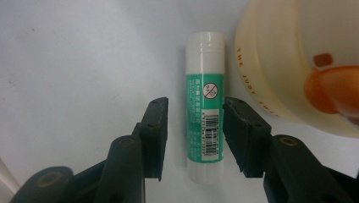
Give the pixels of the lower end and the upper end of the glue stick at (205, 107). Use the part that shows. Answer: (205, 183) and (204, 32)
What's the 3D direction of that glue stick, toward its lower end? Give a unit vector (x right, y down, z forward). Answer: [0.01, 1.00, 0.08]
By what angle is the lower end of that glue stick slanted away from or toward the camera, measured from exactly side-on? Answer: away from the camera by 8°
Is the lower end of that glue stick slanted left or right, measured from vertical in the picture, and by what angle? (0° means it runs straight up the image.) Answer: 0°
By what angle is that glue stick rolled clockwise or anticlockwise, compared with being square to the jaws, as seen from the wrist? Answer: anticlockwise by 1°
